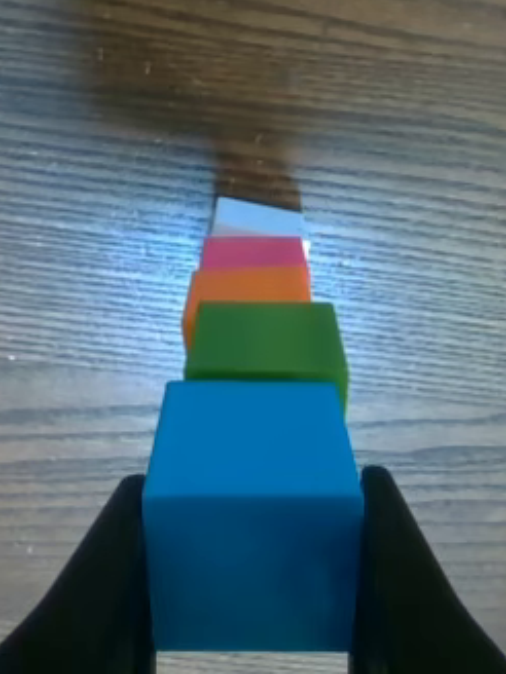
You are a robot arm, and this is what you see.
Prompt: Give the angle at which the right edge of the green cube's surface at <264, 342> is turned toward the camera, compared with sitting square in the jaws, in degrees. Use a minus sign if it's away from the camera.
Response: 2

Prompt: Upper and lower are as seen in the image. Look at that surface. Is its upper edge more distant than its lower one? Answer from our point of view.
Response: yes

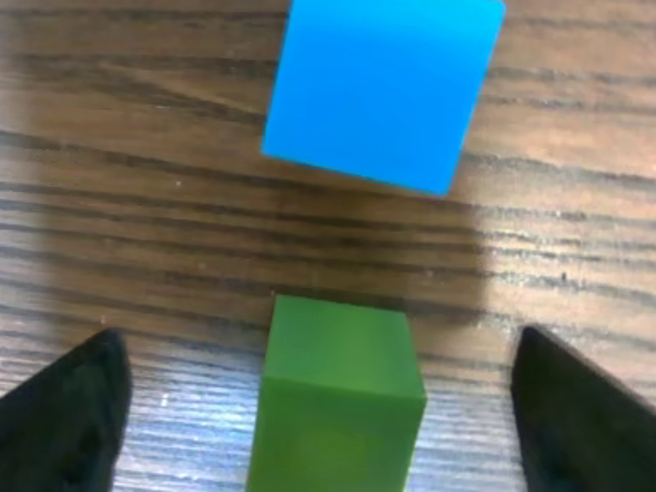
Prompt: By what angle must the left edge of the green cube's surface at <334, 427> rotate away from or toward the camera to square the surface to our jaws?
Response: turn it toward the camera by 1°

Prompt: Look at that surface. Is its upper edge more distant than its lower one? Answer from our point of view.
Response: no

